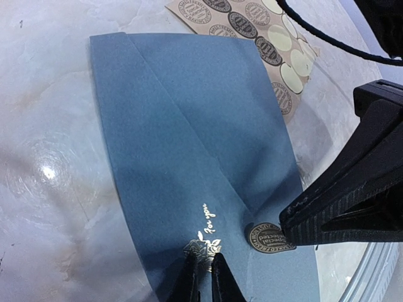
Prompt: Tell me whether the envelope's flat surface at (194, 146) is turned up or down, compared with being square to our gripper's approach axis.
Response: Up.

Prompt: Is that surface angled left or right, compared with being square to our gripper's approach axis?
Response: Right.

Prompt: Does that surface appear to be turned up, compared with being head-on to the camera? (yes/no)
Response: Yes.

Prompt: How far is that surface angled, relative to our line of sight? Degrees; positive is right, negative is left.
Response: 26

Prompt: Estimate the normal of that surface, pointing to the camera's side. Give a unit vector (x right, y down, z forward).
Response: (0.45, -0.19, -0.87)

